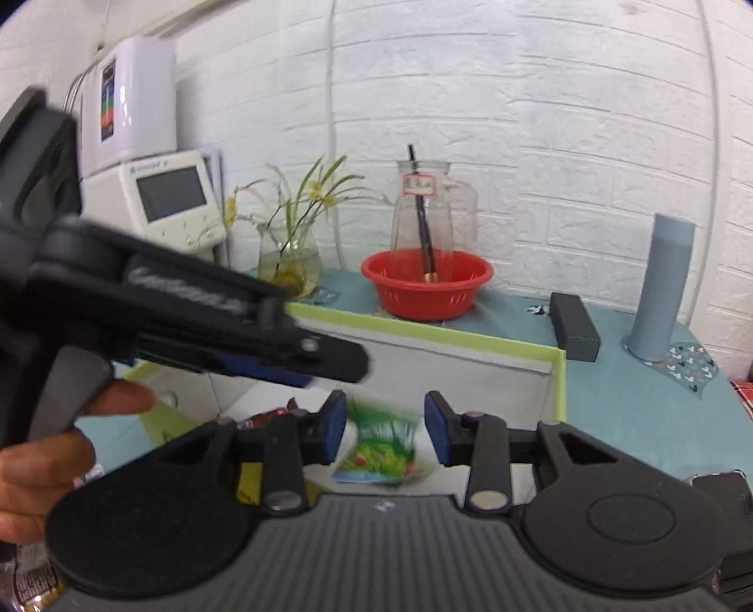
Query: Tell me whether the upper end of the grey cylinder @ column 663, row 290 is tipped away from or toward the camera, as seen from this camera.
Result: Toward.
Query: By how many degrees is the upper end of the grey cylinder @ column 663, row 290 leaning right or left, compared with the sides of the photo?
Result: Right by 12°.
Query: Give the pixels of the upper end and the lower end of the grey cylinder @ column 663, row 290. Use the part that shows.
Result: column 674, row 218 and column 644, row 360
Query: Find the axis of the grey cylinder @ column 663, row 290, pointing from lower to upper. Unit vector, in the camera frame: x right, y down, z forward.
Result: x=-0.03, y=-0.93, z=-0.36
